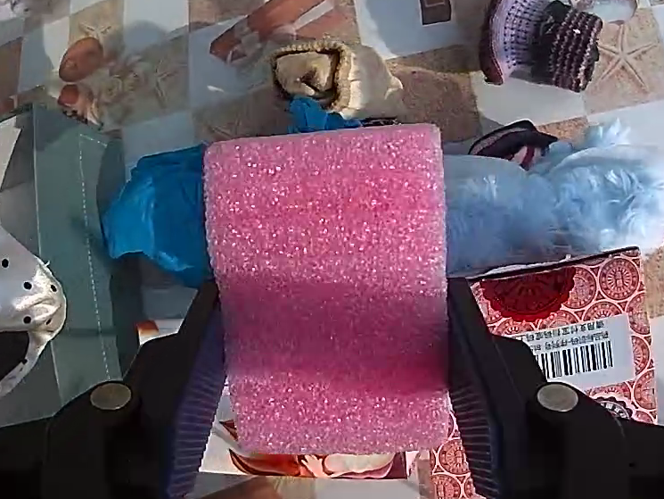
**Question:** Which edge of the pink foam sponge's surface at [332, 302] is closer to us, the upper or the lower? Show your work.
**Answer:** Normal (right, down, forward): x=-0.11, y=0.24, z=-0.96
Result: the upper edge

